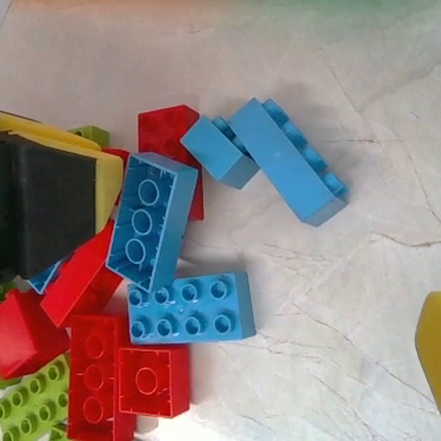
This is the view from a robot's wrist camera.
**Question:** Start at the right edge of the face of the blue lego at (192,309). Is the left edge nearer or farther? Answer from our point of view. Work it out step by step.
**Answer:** Normal (right, down, forward): (-0.37, -0.09, -0.92)
Result: Farther

